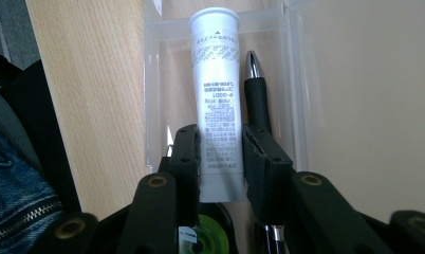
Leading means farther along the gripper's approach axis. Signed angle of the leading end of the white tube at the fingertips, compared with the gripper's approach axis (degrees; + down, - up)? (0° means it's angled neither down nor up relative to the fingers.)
-68
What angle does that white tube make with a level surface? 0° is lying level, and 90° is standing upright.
1°.
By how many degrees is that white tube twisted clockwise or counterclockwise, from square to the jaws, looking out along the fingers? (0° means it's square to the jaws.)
Counterclockwise by 4°.
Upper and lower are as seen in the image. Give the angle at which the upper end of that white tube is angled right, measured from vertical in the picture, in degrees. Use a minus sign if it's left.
-3
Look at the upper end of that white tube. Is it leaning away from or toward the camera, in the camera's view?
Away from the camera.
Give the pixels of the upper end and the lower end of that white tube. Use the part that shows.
(x=213, y=8) and (x=224, y=201)
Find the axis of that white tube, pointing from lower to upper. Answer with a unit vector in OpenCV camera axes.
[-0.06, -1.00, 0.07]
